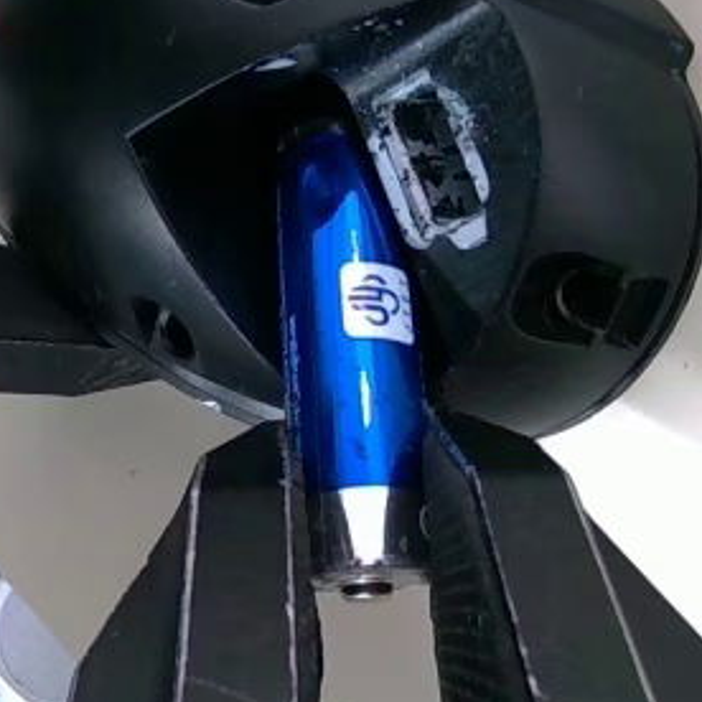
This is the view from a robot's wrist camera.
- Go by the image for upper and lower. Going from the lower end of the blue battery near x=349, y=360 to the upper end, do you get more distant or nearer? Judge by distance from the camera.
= more distant
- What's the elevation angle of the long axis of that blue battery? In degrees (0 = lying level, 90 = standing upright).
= 22 degrees
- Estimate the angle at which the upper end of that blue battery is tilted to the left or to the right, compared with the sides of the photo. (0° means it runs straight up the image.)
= 6 degrees left
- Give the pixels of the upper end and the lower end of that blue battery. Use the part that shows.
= x=326, y=122 and x=372, y=596
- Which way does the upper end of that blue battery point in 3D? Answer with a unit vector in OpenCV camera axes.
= [-0.09, -0.95, 0.28]
